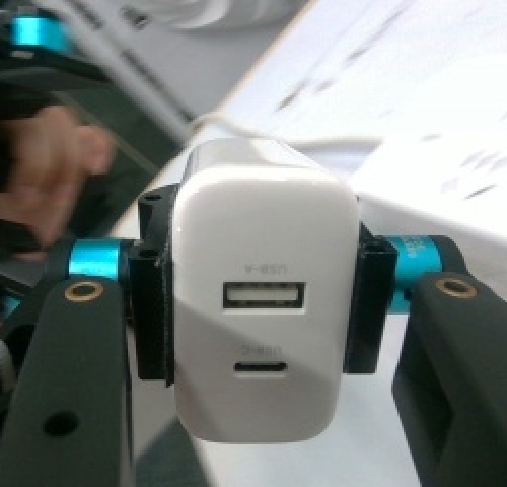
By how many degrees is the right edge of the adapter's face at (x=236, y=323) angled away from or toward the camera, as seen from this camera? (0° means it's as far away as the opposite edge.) 3° away.
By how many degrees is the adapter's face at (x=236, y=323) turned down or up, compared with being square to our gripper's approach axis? 0°.
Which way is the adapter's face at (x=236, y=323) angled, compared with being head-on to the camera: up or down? Down.
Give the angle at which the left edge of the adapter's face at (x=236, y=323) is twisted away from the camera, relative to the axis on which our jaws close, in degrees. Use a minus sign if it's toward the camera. 1
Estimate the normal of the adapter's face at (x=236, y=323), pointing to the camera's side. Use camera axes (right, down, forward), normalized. [0.08, 0.31, -0.95]
